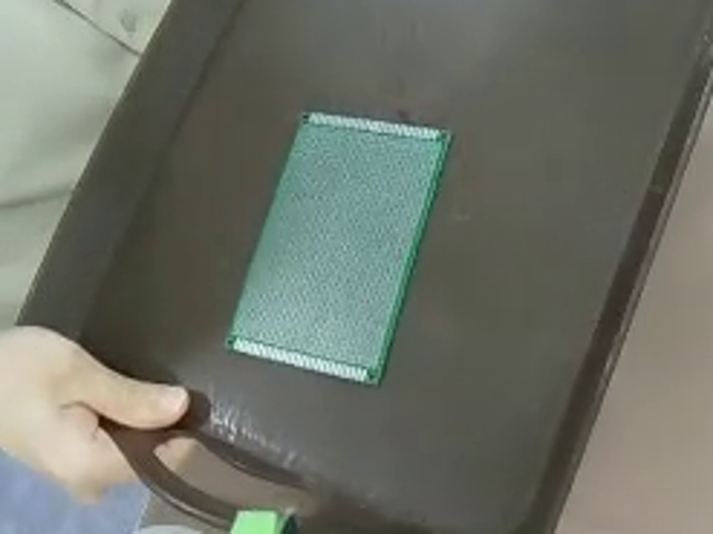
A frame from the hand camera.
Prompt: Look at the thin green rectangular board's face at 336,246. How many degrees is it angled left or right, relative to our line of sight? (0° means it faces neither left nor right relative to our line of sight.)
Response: Left by 26°

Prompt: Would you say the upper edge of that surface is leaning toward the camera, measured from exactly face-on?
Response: No

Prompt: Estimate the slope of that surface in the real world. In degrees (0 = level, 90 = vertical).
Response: 3°

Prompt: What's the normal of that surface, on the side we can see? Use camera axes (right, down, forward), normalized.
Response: (-0.40, -0.32, -0.86)

